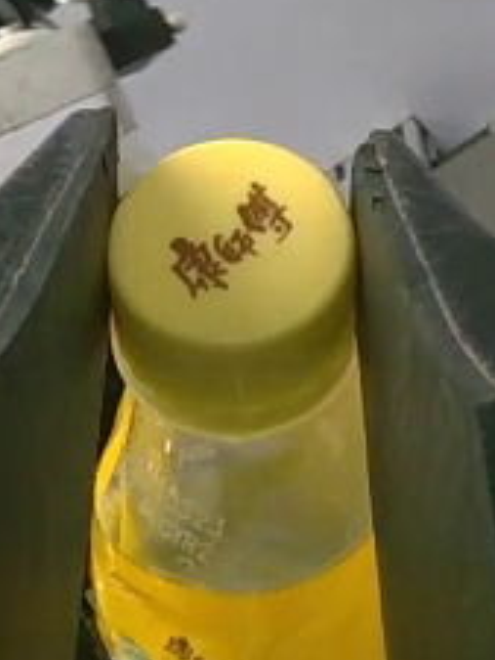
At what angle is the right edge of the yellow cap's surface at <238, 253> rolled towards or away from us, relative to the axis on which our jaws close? Away by 3 degrees.
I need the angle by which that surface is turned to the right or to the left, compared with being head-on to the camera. Right by 3 degrees.
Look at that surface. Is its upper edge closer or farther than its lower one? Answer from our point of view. Farther.
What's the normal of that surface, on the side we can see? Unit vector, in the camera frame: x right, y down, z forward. x=0.05, y=-0.42, z=-0.91
